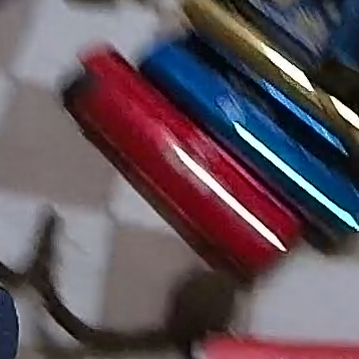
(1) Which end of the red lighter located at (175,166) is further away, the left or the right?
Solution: Left.
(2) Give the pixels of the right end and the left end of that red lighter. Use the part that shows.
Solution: (277,264) and (76,65)
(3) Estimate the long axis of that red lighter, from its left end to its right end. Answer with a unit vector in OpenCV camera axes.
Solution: (0.68, 0.67, -0.29)
